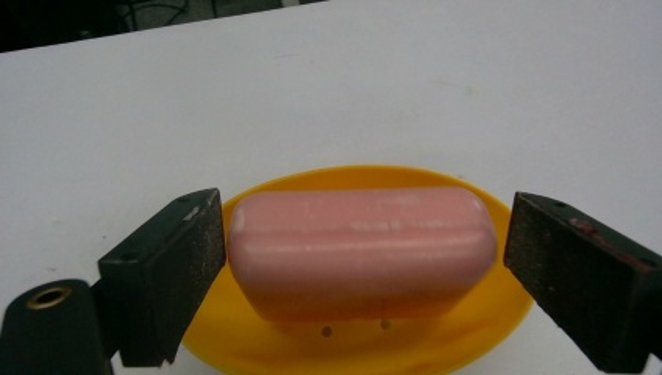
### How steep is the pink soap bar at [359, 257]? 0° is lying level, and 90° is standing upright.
0 deg

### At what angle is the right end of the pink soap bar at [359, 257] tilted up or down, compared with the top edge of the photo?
up by 4 deg

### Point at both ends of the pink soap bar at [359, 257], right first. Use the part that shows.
[497, 248] and [228, 264]

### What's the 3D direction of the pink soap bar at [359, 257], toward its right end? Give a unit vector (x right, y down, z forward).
x=1.00, y=-0.05, z=0.04

